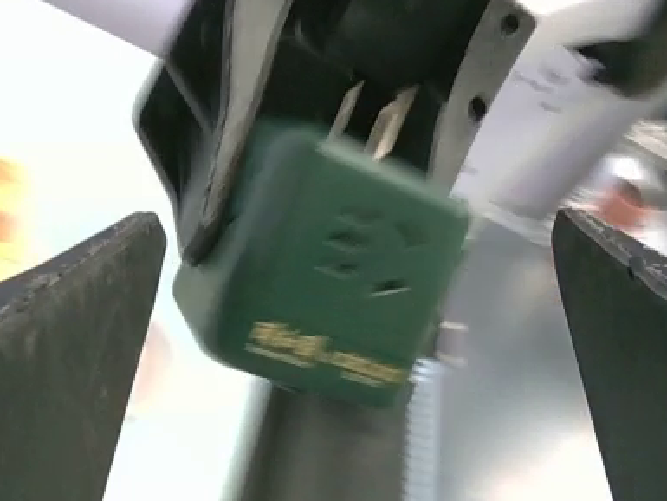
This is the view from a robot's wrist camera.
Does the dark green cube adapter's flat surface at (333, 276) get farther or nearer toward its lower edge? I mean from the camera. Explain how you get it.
Normal (right, down, forward): x=0.20, y=0.27, z=-0.94
Result: farther
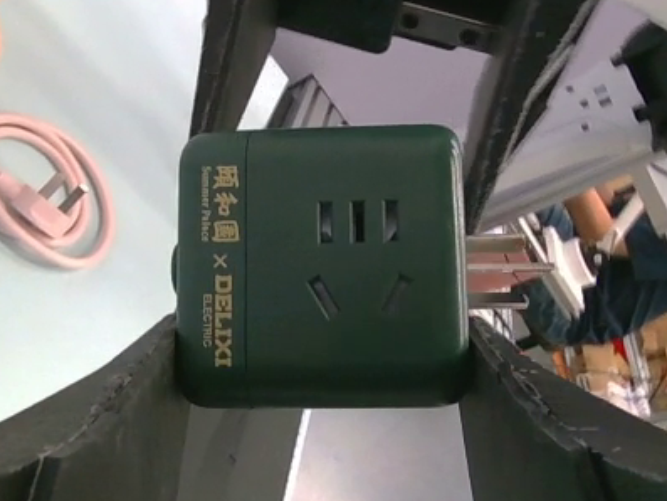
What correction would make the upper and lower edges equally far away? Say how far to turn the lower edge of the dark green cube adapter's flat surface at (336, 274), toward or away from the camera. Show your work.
Normal (right, down, forward): x=-0.03, y=-0.12, z=-0.99
Result: turn it 5 degrees away from the camera
